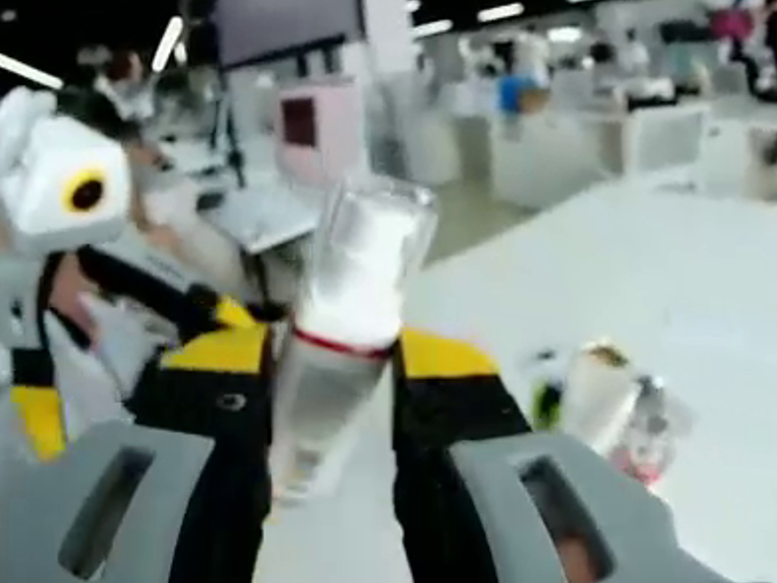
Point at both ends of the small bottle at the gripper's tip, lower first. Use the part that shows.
(x=288, y=501) and (x=380, y=176)
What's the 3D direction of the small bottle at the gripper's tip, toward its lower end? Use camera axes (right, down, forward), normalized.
[-0.25, 0.86, 0.45]
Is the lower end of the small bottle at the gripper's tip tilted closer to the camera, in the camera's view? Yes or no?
no
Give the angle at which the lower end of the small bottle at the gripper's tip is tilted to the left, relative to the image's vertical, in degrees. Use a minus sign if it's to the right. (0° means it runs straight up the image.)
16
